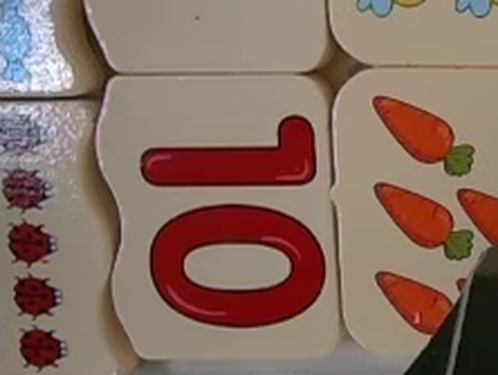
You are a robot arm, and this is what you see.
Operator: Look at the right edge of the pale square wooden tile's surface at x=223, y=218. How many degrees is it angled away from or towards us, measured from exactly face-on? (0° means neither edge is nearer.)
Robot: Towards by 23°.
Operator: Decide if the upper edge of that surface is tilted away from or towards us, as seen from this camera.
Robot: Towards.
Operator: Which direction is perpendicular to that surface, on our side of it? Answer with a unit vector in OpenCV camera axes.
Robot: (-0.36, 0.21, -0.91)
